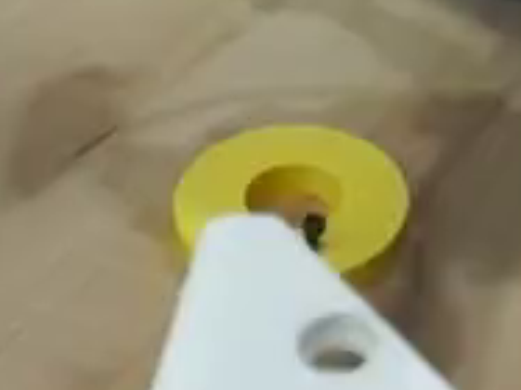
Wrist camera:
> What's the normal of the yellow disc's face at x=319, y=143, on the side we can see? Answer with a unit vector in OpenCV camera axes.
x=-0.03, y=-0.73, z=-0.68
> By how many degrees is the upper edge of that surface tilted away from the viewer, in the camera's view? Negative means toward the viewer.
50
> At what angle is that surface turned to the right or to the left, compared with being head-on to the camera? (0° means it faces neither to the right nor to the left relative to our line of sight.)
0 degrees
